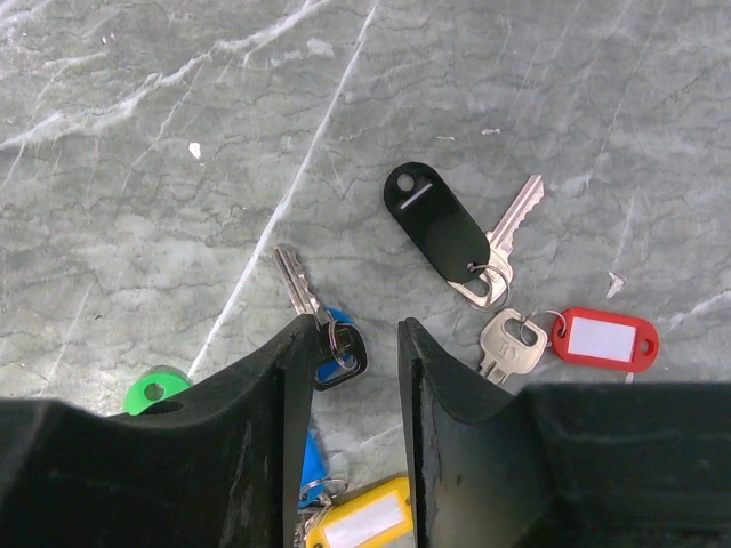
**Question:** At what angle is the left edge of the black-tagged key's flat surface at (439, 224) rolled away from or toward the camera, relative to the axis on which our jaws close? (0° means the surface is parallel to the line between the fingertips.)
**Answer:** 5° toward.

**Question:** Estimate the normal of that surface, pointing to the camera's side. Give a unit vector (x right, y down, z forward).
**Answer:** (0.06, 0.09, -0.99)

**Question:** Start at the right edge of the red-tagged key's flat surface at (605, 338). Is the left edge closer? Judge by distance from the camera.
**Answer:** Yes.

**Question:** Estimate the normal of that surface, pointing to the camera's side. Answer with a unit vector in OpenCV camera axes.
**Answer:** (0.18, 0.07, -0.98)

